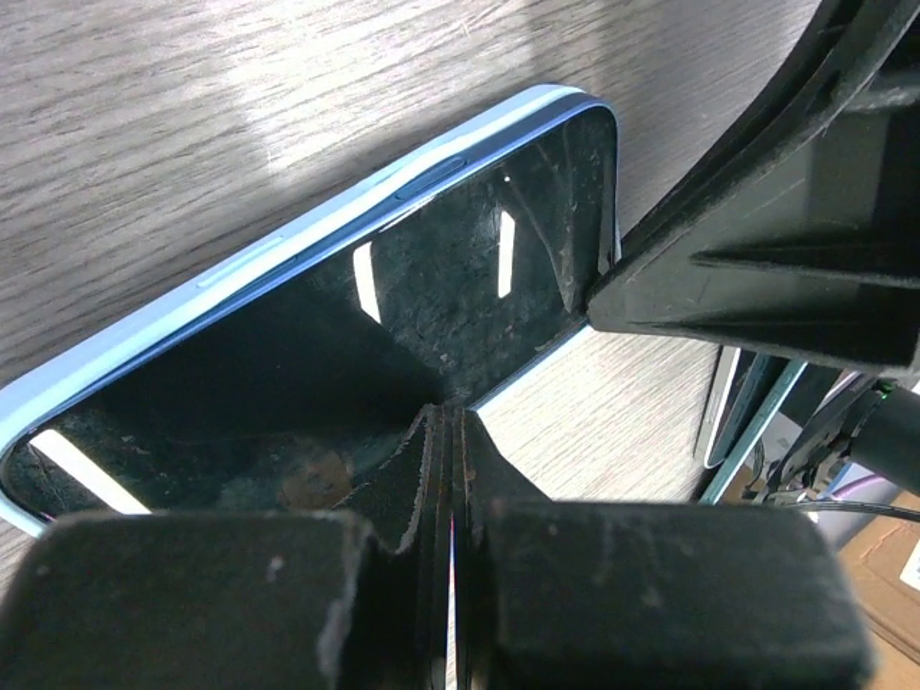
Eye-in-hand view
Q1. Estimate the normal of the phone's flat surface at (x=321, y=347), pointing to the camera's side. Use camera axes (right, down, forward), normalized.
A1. x=0.57, y=0.48, z=-0.67

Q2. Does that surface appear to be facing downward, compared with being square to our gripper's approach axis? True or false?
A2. false

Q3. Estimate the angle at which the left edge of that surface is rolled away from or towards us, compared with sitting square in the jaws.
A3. towards by 34 degrees

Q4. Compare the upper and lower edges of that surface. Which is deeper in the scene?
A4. lower

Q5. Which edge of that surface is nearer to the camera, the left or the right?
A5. left

